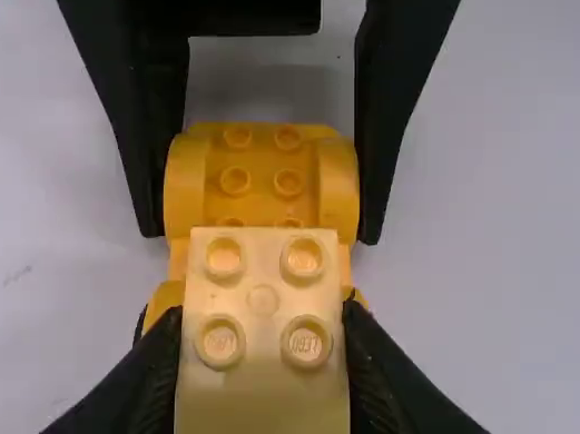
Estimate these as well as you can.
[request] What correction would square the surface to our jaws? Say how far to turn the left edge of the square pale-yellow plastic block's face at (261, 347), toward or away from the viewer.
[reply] turn it 1° toward the viewer
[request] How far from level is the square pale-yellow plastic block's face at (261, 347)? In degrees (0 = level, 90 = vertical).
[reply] 3°
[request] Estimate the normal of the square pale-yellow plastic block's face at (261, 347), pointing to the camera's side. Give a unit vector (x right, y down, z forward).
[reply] x=0.04, y=-0.39, z=-0.92
